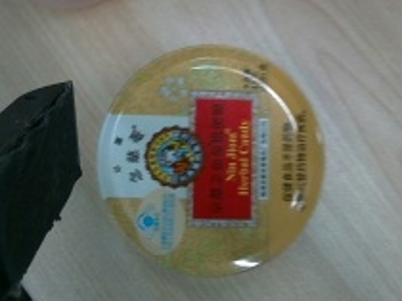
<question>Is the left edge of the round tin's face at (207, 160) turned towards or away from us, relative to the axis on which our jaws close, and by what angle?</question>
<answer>4 degrees towards</answer>
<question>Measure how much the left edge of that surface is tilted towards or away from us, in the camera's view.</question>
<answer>5 degrees towards</answer>
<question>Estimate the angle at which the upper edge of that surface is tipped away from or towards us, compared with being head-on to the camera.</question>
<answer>2 degrees towards</answer>
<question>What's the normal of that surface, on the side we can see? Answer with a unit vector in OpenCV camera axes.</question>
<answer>x=0.07, y=0.01, z=-1.00</answer>
